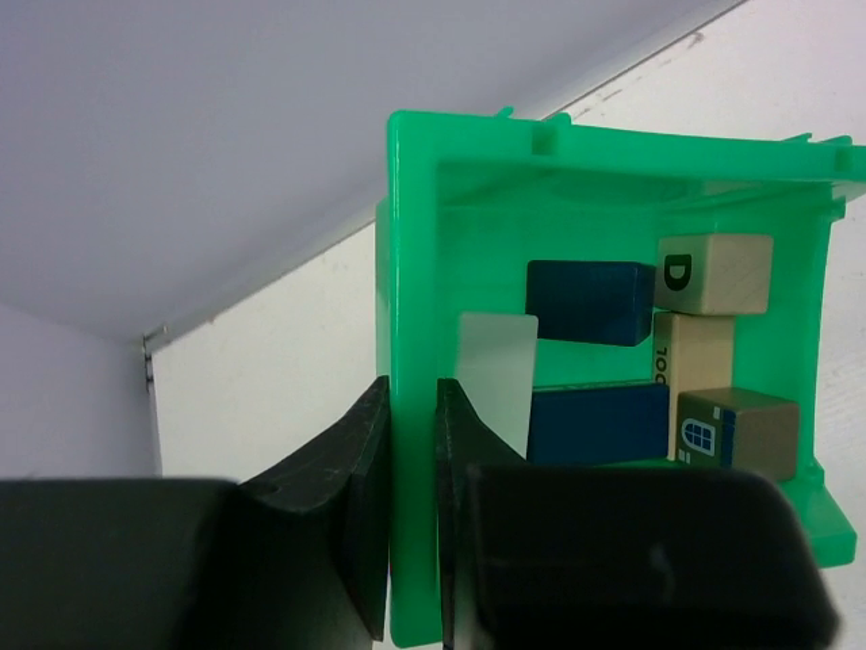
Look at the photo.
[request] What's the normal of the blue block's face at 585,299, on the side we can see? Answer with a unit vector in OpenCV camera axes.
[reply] [-0.46, 0.09, -0.88]
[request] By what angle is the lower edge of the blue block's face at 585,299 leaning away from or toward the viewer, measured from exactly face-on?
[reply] away by 3 degrees
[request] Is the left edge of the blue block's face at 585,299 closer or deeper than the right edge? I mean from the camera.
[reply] deeper
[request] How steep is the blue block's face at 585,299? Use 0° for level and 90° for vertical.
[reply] 25 degrees
